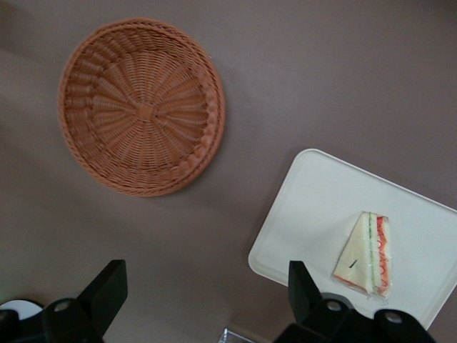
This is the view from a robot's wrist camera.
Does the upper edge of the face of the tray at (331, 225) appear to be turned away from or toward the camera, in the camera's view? Toward
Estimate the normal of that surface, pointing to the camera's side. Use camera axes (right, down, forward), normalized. (-0.08, 0.14, -0.99)
